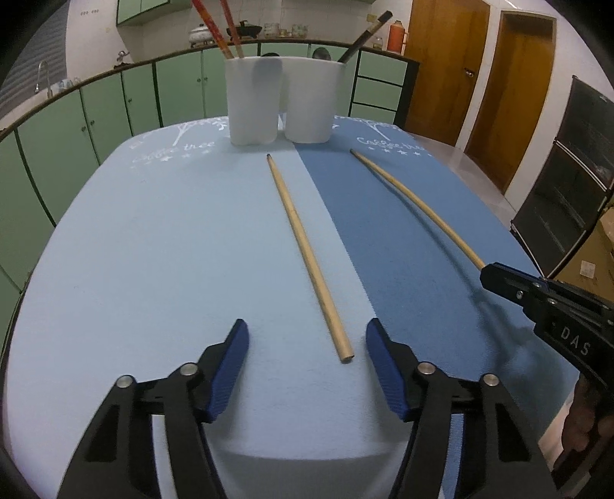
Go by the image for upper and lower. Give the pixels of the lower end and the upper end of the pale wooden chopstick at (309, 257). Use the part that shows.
(349, 361) and (268, 154)
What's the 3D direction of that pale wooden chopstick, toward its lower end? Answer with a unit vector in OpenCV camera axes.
x=0.28, y=0.72, z=-0.64
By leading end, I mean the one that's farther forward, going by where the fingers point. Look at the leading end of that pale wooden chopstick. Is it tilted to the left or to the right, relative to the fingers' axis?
Left
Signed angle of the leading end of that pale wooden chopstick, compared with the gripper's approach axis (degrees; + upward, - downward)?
36
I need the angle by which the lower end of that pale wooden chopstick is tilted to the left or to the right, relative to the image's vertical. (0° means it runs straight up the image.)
Right by 21°
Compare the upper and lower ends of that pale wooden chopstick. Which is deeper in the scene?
Upper
